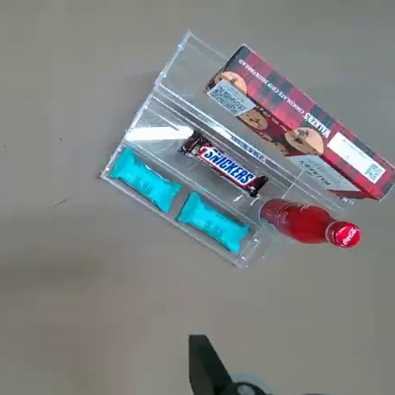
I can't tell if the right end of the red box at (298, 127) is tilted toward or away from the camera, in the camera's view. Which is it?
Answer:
away from the camera
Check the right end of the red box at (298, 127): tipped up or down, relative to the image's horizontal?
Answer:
down
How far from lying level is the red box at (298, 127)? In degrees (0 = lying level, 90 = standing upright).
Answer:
0°
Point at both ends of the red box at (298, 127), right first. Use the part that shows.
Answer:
(382, 197) and (222, 65)
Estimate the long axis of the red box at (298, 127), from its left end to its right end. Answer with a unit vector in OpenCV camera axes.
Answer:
(0.76, 0.61, 0.23)
